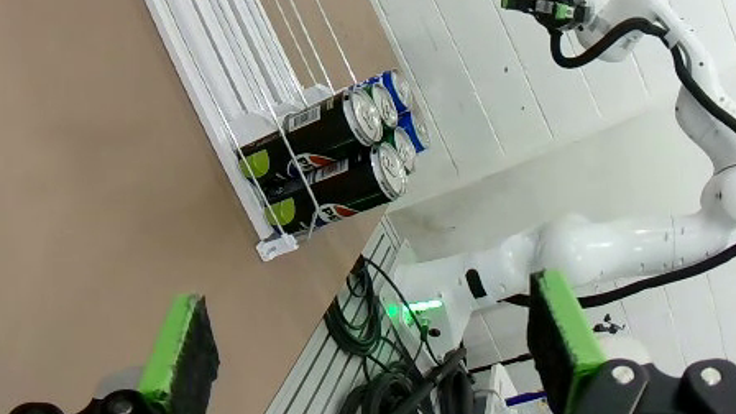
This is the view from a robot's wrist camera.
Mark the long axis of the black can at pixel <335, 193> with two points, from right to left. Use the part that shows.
<403, 166> and <266, 220>

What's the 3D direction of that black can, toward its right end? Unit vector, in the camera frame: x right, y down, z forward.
[0.86, -0.33, -0.39]

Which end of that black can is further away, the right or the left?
left

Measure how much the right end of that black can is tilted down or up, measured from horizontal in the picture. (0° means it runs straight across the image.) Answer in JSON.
{"direction": "up", "degrees": 22}

